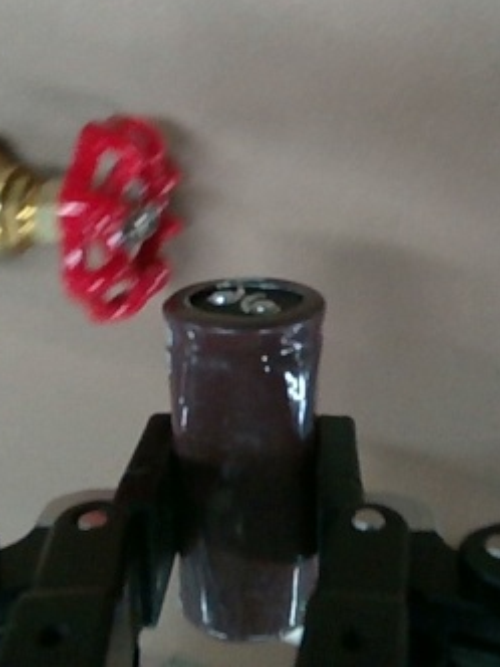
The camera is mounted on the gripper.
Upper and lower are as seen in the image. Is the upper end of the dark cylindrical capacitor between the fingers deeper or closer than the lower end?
closer

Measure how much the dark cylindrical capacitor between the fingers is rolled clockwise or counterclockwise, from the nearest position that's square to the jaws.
2° clockwise

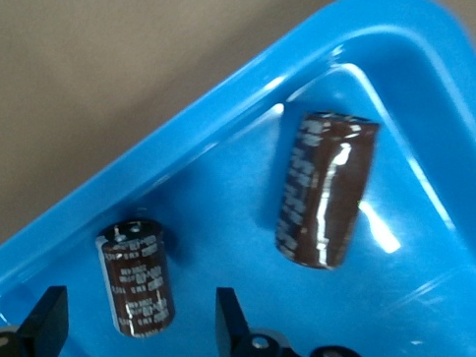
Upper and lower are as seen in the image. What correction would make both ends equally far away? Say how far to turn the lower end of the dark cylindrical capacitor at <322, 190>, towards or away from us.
turn it 17° towards us

